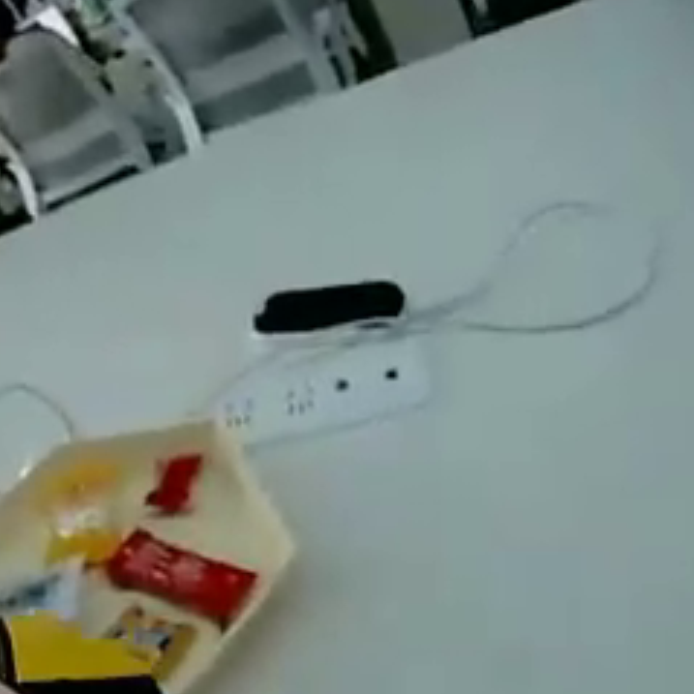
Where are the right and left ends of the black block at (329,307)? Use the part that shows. (405,297) and (252,318)
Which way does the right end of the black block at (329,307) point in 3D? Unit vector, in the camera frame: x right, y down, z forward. [0.96, -0.09, -0.27]
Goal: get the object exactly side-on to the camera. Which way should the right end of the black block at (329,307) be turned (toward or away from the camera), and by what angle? turn it 17° away from the camera
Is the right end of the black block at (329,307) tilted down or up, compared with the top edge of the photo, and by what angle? 8° up
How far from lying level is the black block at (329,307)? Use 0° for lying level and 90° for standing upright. 0°
